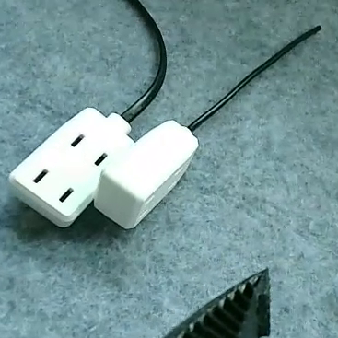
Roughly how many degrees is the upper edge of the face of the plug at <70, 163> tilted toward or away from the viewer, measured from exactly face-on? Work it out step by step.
Normal (right, down, forward): [0.29, -0.31, -0.91]
Result: 19 degrees away
